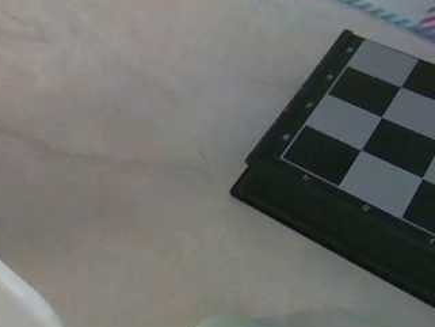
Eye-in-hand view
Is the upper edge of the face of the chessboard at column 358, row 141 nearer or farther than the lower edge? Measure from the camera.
Farther
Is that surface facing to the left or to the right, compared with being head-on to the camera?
Right
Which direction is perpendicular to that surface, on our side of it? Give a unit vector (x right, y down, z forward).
[0.24, -0.61, -0.76]
